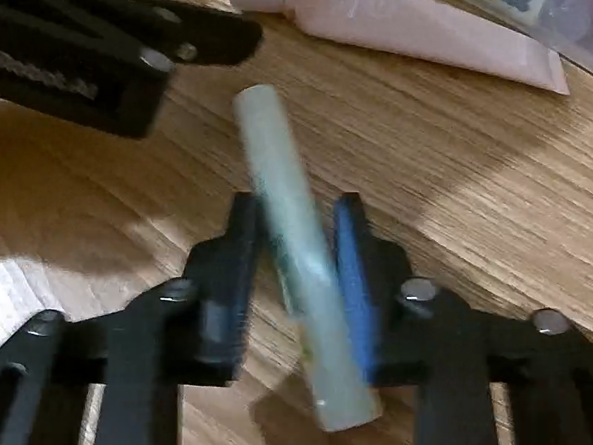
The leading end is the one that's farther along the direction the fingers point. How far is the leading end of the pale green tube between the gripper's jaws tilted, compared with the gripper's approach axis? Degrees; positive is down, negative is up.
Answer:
-38
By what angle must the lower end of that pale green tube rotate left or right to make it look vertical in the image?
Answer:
turn it left by 16°
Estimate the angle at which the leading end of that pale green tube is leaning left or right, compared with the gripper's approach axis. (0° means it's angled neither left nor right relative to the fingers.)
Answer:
left by 18°
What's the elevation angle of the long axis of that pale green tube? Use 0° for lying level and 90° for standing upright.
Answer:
0°
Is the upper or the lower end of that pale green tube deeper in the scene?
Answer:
the upper end
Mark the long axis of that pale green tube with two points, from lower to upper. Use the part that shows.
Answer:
<351, 428> and <255, 85>
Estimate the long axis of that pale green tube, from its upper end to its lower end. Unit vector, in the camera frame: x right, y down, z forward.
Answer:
[0.25, 0.90, -0.35]
